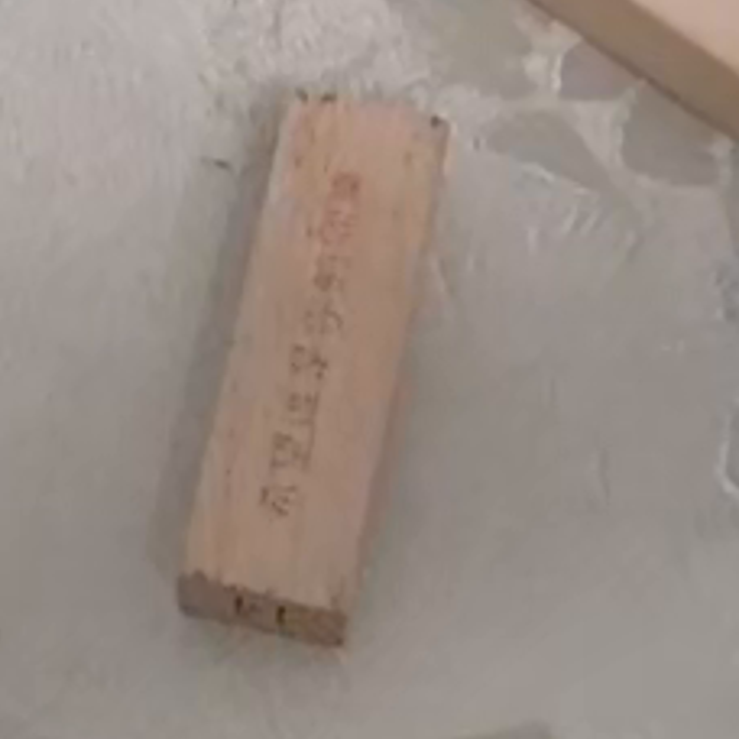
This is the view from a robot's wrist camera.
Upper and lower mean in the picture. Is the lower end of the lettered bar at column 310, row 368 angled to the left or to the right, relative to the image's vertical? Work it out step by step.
Ends: lower column 262, row 634; upper column 360, row 93
Result: left

